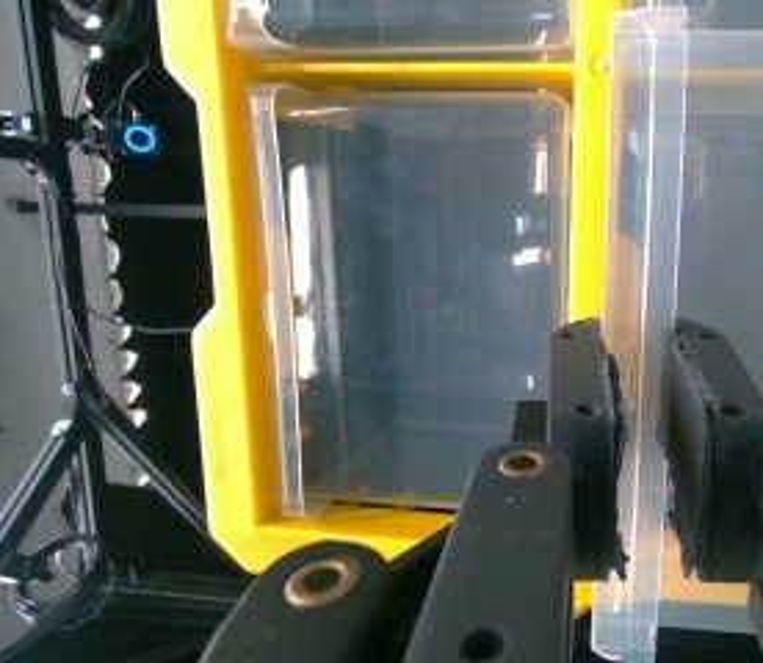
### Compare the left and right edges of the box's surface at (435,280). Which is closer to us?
the right edge

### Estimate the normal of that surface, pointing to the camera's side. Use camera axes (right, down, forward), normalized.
(-0.31, 0.21, -0.92)

